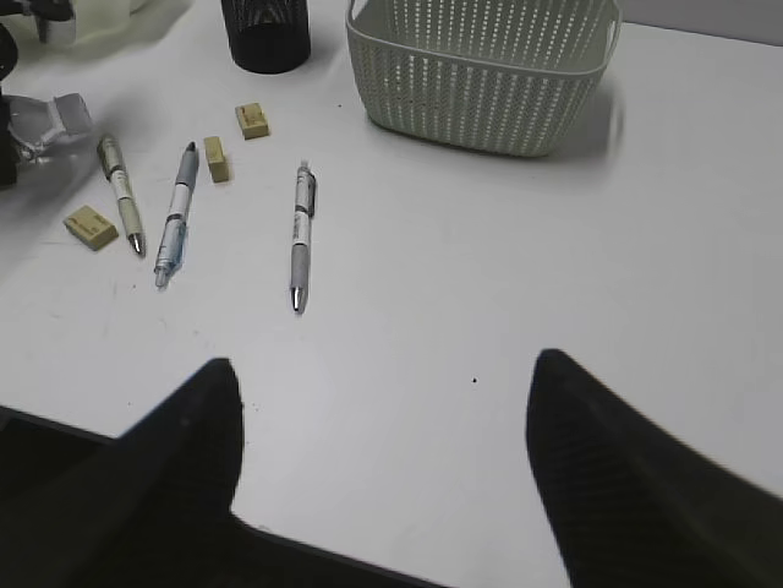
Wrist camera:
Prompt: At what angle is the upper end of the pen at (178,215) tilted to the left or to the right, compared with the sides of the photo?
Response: to the right by 12°

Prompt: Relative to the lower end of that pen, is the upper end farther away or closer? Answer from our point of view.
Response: farther away

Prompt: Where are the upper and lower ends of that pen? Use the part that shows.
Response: (193,143) and (162,288)

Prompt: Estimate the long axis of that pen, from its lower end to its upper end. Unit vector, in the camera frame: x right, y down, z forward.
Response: x=-0.06, y=-0.82, z=0.58

